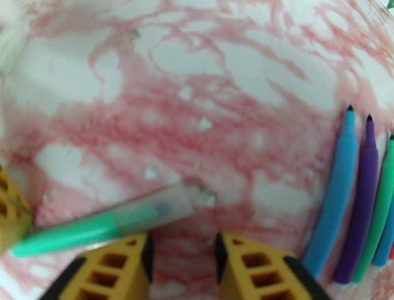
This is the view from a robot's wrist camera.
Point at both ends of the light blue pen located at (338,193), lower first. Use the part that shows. (306,276) and (350,105)
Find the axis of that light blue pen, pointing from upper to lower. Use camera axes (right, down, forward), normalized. (-0.34, 0.93, -0.14)
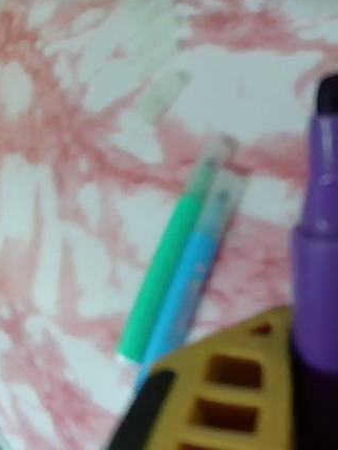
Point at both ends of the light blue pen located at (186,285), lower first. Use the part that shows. (143,393) and (236,175)
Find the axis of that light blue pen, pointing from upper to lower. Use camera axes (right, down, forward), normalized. (-0.44, 0.89, -0.08)
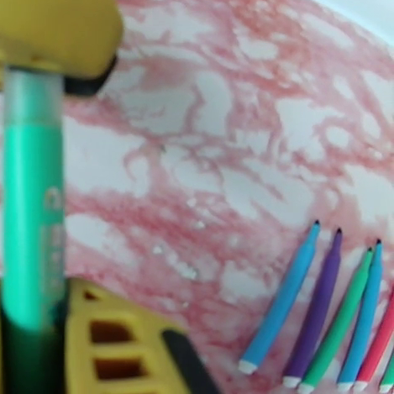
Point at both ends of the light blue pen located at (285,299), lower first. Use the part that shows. (243,372) and (317,221)
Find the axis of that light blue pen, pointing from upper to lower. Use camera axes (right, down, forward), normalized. (-0.46, 0.75, -0.47)
